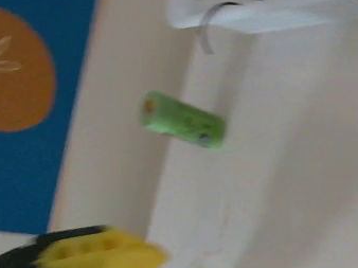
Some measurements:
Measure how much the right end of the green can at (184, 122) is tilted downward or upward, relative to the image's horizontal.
Down by 19 deg.
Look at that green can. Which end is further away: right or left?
Right.
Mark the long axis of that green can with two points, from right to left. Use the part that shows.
(224, 136) and (141, 107)
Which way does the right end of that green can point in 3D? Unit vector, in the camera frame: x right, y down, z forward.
x=0.86, y=0.25, z=0.45
